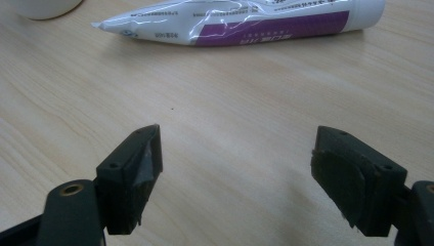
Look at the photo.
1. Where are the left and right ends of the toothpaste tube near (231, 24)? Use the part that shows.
(93, 27) and (379, 22)
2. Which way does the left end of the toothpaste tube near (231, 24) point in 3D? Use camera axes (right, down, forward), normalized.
[-1.00, -0.02, 0.08]
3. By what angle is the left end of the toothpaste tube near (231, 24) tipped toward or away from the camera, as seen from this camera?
2° away from the camera
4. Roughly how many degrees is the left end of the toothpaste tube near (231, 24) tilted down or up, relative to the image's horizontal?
1° down
